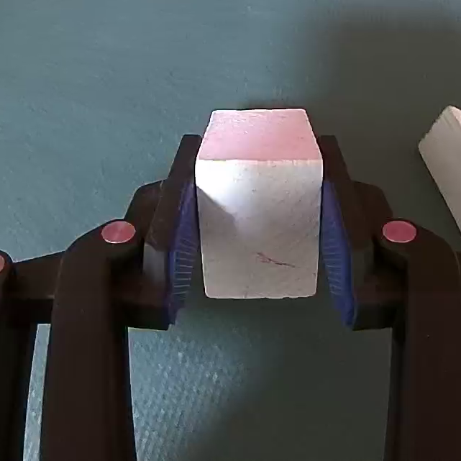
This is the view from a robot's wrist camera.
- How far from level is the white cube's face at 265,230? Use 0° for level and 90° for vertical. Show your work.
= Normal (right, down, forward): x=-0.07, y=0.56, z=-0.82
Up: x=0.02, y=-0.27, z=-0.96
Result: 51°.
